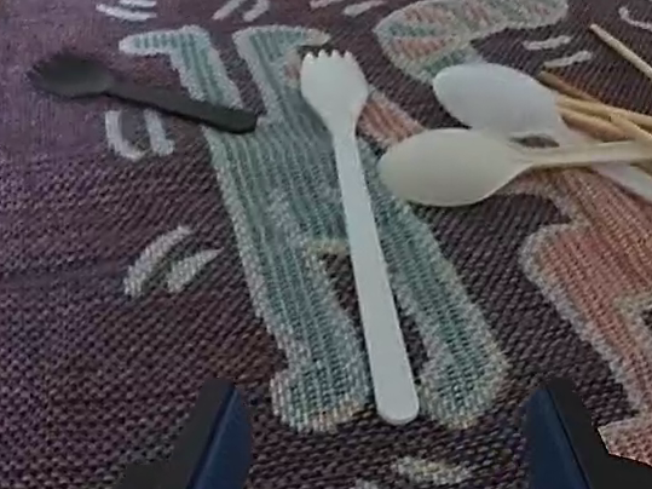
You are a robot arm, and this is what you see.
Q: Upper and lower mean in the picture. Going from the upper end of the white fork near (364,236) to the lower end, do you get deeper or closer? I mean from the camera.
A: Closer.
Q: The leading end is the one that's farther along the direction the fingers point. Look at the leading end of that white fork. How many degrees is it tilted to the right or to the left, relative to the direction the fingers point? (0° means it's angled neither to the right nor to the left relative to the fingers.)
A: 11 degrees left.
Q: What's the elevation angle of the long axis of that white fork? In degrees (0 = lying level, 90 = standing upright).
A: 2 degrees.
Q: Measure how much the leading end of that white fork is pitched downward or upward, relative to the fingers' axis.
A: 30 degrees up.
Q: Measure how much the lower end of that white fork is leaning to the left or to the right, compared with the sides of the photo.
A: 11 degrees right.
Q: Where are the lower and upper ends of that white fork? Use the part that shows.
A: (401,423) and (328,49)
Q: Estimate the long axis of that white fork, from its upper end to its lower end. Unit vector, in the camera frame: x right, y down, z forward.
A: [0.11, 0.74, -0.66]
